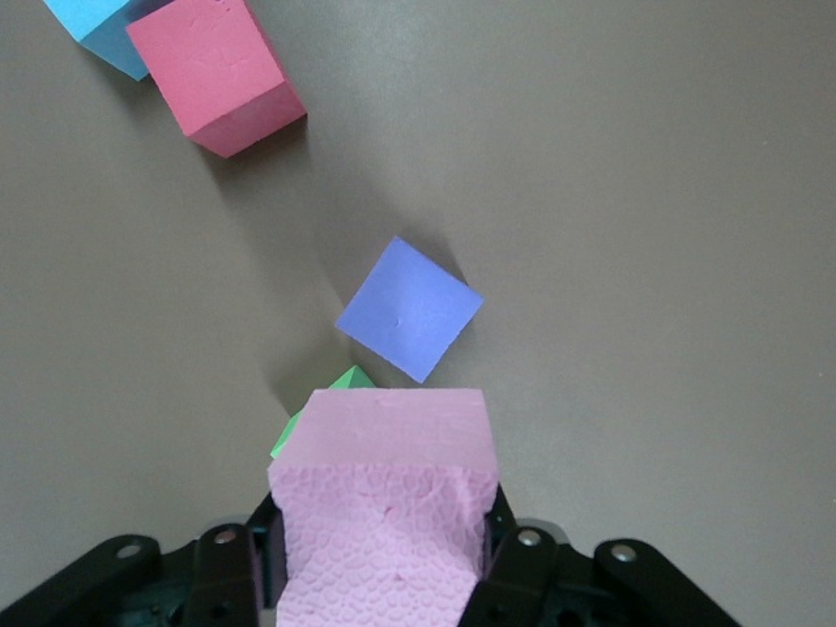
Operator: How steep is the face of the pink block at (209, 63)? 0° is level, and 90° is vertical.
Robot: 1°
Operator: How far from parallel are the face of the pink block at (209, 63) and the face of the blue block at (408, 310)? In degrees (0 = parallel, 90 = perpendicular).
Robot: 2°
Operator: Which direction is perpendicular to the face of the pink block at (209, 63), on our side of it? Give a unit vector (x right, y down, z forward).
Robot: (0.04, 0.12, -0.99)
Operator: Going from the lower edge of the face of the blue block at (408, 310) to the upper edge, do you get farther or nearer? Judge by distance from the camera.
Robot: Nearer
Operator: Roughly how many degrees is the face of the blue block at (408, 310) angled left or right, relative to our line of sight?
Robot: 1° right
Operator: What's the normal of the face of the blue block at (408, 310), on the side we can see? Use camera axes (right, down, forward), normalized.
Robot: (0.04, 0.15, -0.99)
